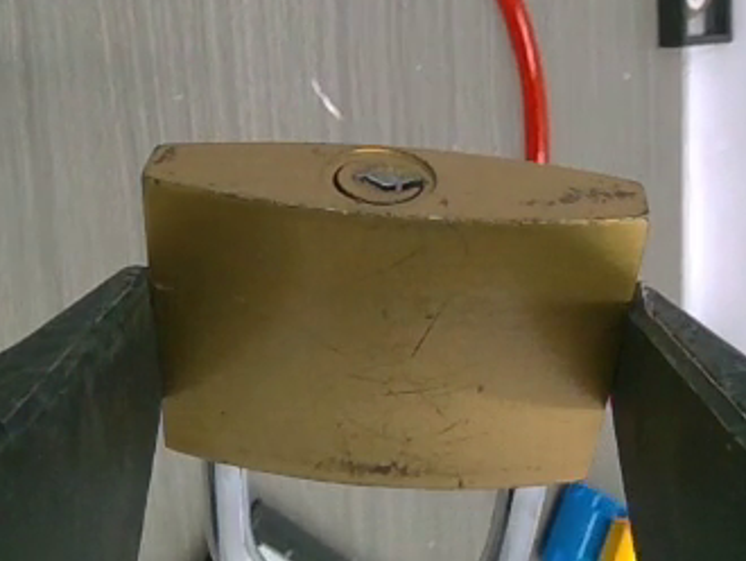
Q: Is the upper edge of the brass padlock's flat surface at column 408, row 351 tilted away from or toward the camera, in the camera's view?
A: Toward the camera
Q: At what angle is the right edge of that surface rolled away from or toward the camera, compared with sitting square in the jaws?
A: 3 degrees away from the camera
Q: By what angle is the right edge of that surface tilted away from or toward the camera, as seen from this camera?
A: 3 degrees away from the camera
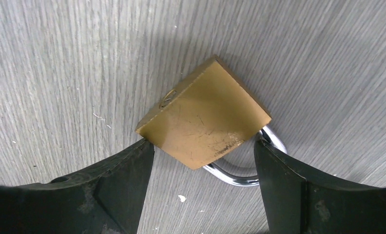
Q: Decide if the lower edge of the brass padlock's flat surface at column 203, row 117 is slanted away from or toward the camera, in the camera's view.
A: Away from the camera
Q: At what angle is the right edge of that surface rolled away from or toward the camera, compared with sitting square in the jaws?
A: 2 degrees toward the camera
